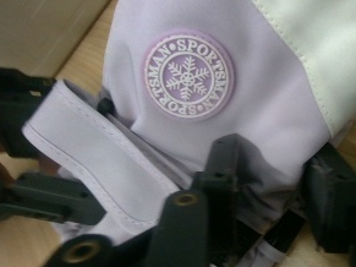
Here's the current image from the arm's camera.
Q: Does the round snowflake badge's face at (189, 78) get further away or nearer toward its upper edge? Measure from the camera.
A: Nearer.
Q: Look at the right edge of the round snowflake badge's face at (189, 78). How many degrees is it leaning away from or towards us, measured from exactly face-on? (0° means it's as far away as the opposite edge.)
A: 22 degrees towards us.
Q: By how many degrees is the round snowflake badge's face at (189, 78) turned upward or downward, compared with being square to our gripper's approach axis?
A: 4 degrees downward.
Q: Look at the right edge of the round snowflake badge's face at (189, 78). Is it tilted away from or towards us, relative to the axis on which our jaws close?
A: Towards us.
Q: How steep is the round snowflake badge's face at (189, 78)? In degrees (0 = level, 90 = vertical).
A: 41 degrees.
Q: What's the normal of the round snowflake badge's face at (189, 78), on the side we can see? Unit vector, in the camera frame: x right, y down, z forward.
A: x=-0.40, y=0.32, z=-0.86
